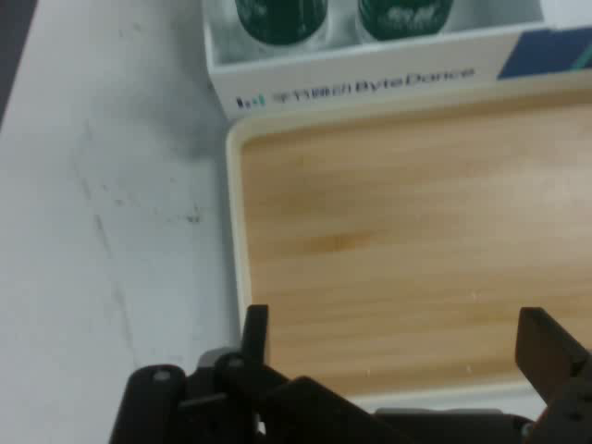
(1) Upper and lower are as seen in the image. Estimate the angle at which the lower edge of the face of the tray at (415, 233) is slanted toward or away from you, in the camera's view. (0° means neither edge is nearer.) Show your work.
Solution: Normal (right, down, forward): x=-0.07, y=-0.23, z=-0.97
Result: 12° toward
